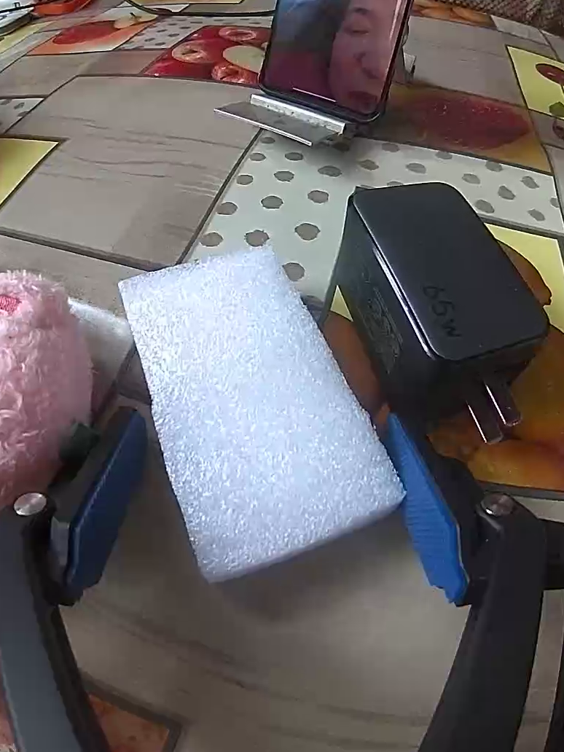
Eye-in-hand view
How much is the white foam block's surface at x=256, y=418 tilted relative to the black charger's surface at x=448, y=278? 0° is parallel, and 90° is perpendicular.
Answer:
3 deg
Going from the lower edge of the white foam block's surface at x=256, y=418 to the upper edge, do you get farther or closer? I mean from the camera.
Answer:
farther
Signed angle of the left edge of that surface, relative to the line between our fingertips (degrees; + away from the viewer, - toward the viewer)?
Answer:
-1
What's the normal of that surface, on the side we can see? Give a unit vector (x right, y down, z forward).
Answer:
(0.06, -0.48, -0.87)
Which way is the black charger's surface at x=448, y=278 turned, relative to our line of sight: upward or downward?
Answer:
up
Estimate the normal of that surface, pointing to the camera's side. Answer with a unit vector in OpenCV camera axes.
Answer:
(0.02, -0.47, -0.88)
